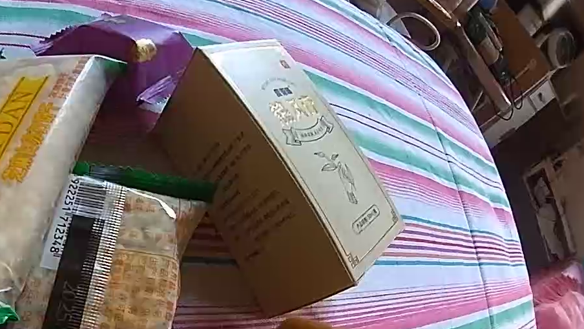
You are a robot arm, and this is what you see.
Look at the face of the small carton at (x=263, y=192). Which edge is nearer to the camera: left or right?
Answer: Right
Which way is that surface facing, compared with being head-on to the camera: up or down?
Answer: Down
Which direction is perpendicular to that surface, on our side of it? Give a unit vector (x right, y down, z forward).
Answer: x=-0.52, y=0.27, z=-0.81
